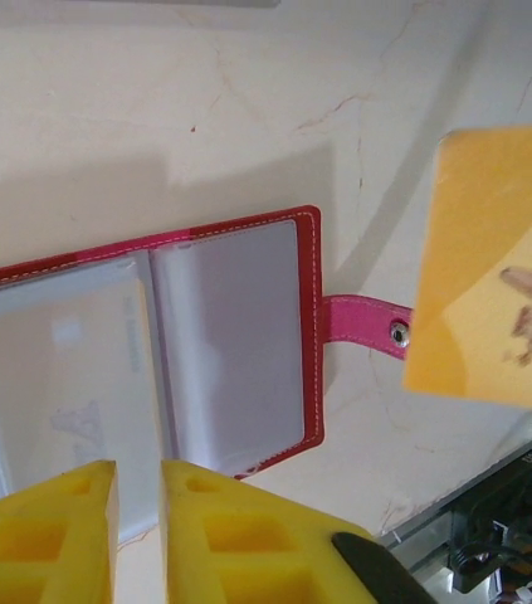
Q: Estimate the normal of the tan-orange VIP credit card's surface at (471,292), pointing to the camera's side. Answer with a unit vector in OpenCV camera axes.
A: [-0.44, 0.23, -0.87]
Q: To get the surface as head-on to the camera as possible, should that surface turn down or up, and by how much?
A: turn it up by 13 deg
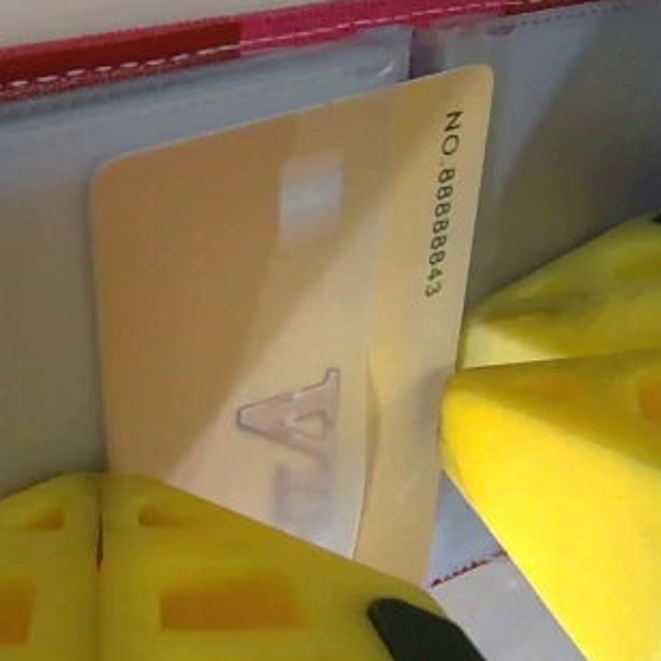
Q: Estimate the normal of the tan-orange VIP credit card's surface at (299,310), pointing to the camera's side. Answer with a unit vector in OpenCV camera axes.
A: [0.66, 0.42, -0.62]
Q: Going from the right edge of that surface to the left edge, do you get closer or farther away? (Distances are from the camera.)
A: closer
